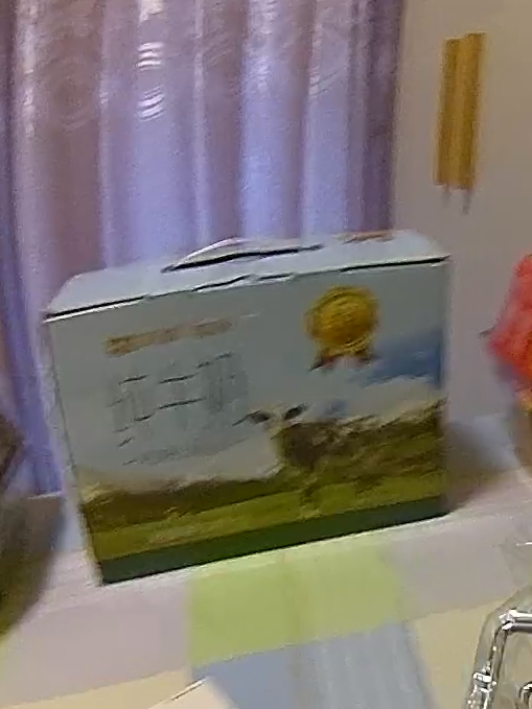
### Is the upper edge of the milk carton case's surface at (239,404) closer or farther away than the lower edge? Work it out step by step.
Normal (right, down, forward): (0.08, 0.29, -0.95)
Result: Closer

